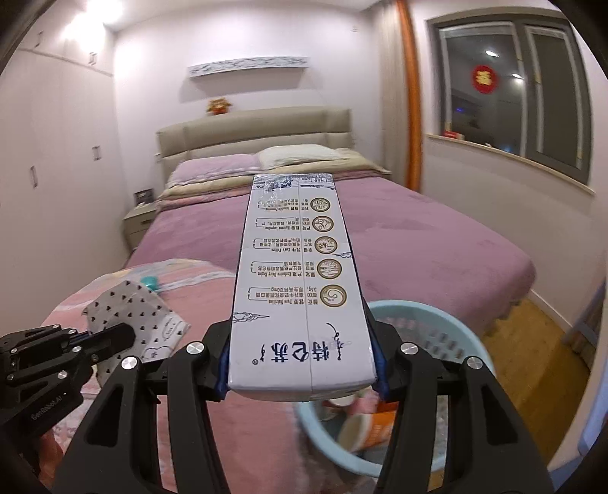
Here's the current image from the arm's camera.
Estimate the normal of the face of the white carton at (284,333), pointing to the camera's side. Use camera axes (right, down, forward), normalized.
[0.04, -0.62, -0.78]

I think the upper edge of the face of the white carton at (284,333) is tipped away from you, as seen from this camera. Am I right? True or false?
True

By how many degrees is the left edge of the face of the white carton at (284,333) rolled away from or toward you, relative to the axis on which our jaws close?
Toward by 2°

